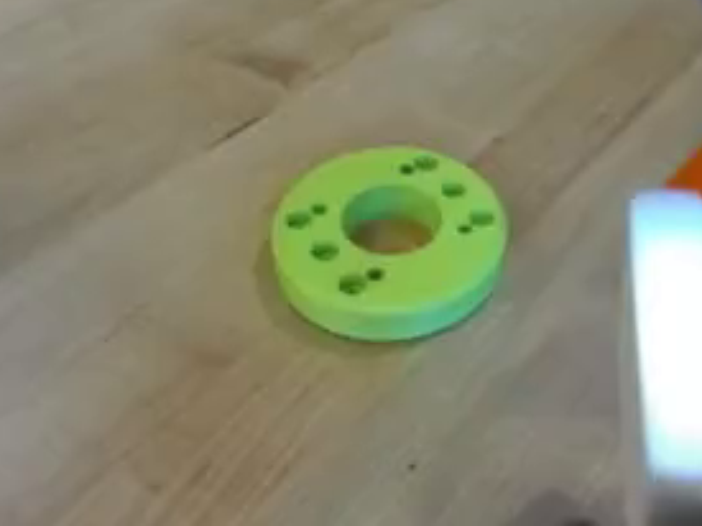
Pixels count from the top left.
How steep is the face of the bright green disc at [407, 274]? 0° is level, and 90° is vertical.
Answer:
1 deg
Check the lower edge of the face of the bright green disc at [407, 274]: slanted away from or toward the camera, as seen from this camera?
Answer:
toward
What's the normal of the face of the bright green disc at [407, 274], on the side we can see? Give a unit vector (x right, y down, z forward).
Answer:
(-0.03, -0.66, -0.75)
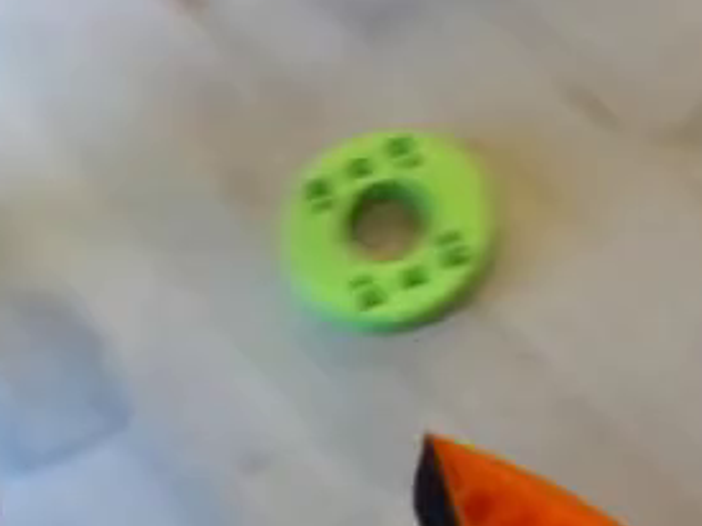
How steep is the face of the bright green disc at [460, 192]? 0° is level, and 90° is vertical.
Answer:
1 deg
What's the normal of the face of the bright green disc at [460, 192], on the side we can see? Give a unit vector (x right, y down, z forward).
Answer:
(-0.10, -0.36, -0.93)
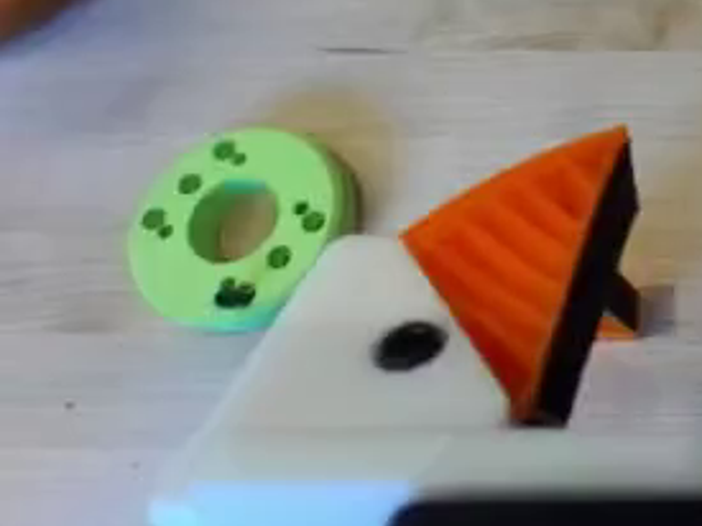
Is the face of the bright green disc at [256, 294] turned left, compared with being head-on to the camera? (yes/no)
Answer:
yes
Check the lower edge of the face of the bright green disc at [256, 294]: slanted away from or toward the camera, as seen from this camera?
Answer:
toward
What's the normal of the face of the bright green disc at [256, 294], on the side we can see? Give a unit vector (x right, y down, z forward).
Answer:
(-0.43, -0.26, -0.87)
